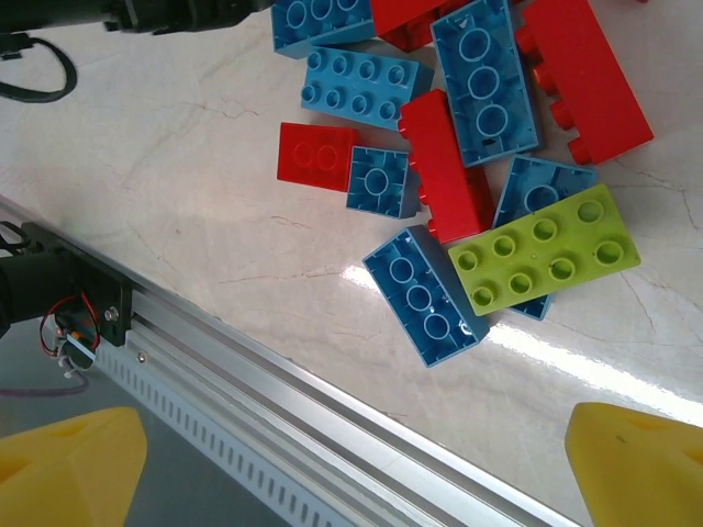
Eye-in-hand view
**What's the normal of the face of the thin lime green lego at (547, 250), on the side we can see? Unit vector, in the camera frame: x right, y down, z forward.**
x=-0.54, y=0.14, z=-0.83

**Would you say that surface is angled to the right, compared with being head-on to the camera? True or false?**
False

